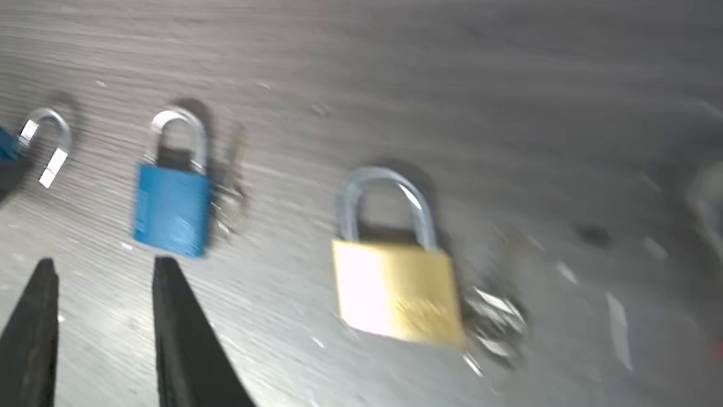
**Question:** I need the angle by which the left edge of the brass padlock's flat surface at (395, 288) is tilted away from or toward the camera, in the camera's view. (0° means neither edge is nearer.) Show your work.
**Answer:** Normal (right, down, forward): (-0.07, 0.08, -0.99)
Result: 2° away

